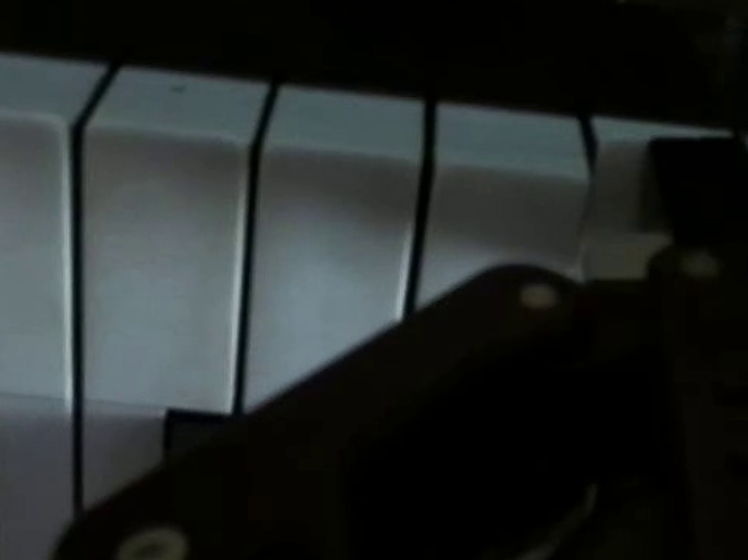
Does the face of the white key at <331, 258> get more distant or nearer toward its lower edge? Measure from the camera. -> More distant
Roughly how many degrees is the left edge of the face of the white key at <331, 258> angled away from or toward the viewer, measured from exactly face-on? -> Away by 6°
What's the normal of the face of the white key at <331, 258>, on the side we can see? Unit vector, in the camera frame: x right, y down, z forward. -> x=-0.05, y=0.55, z=-0.83
